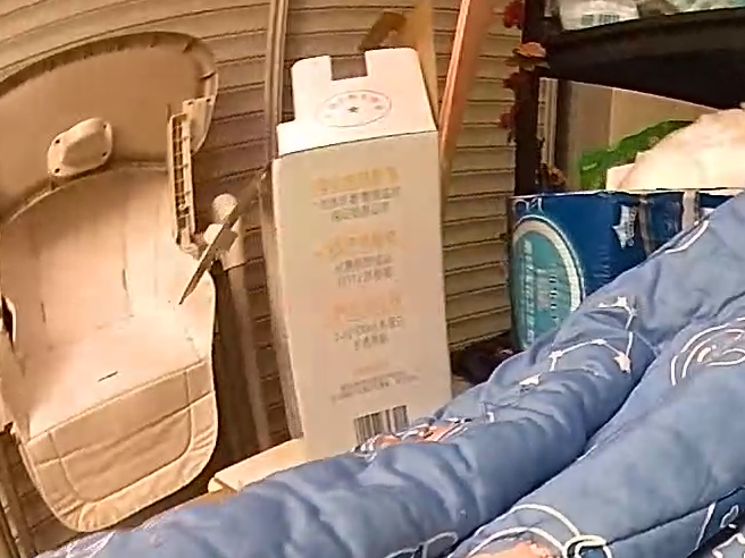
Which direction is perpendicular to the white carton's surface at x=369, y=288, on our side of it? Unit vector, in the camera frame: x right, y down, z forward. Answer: x=0.19, y=0.06, z=-0.98
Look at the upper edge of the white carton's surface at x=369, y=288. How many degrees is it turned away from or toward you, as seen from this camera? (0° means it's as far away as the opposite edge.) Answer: 4° toward
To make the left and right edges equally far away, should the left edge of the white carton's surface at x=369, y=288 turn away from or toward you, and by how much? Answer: turn it 11° away from me
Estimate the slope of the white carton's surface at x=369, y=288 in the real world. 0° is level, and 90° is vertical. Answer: 87°
